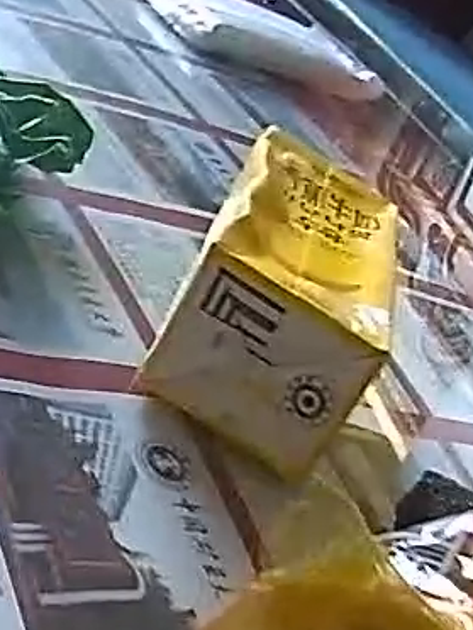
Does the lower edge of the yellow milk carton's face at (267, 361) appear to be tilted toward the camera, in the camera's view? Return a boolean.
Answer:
False
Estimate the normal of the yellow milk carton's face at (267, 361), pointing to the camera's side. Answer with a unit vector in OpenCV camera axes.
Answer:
(-0.17, 0.36, -0.92)
